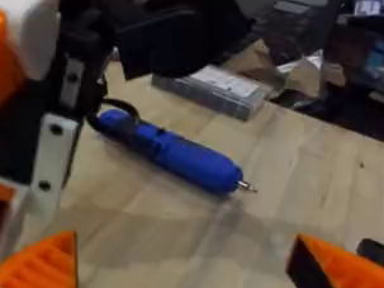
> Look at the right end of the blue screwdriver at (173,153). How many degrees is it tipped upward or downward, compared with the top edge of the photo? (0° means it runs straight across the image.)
downward by 26°
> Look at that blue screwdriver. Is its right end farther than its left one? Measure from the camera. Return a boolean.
false
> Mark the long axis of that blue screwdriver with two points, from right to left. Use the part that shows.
(255,192) and (95,115)
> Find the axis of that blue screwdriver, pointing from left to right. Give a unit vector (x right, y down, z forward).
(0.84, 0.41, -0.36)
